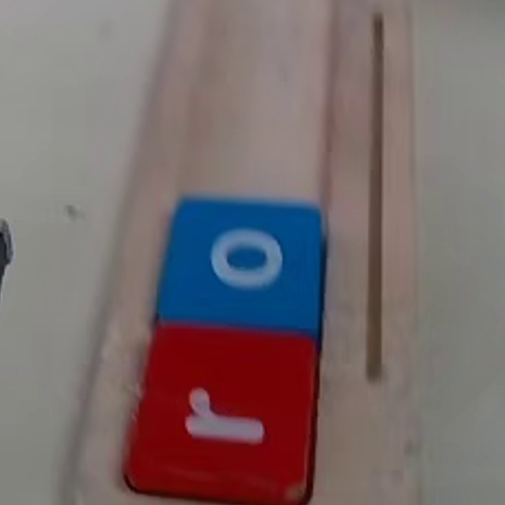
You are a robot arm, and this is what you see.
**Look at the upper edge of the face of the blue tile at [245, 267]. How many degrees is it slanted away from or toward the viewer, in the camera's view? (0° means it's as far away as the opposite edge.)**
38 degrees away from the viewer.

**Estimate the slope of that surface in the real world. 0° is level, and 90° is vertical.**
3 degrees.

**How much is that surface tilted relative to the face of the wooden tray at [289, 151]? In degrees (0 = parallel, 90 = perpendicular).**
2 degrees.

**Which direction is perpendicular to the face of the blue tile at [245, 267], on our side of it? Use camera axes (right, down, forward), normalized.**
[0.01, -0.63, -0.78]

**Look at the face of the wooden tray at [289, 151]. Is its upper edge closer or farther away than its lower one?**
Farther away.

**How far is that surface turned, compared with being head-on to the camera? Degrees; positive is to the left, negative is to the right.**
-3

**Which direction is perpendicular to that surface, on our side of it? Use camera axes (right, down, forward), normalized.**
[0.01, -0.60, -0.80]

